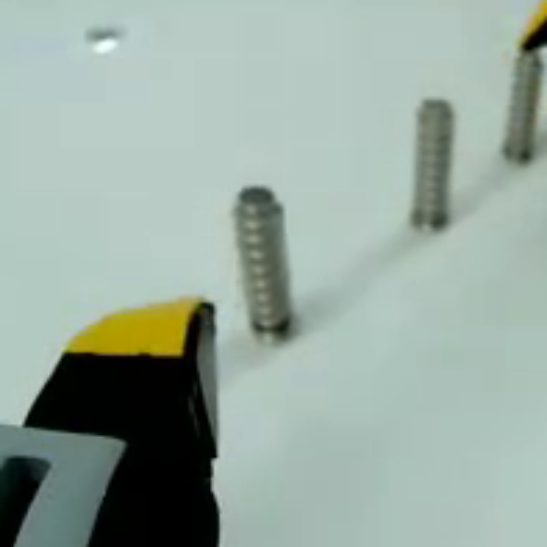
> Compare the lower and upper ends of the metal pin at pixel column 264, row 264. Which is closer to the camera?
upper
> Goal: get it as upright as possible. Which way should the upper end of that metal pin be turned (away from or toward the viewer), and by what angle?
turn it away from the viewer by 2 deg
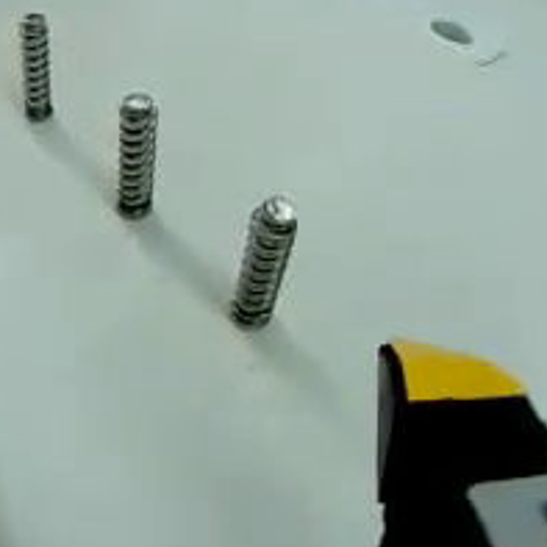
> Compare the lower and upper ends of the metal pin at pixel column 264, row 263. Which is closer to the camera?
upper
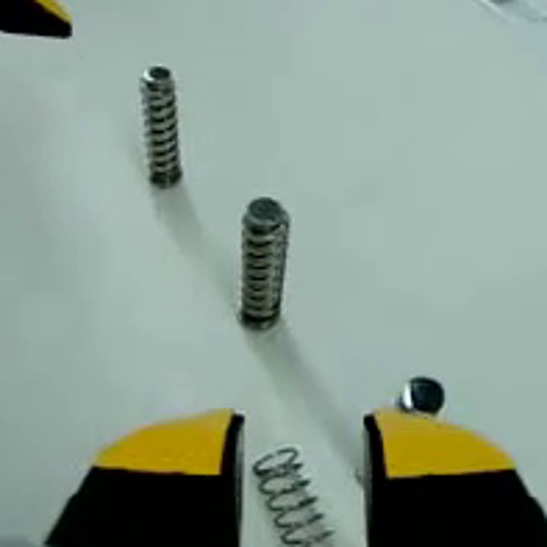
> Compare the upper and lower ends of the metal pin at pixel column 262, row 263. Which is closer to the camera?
upper
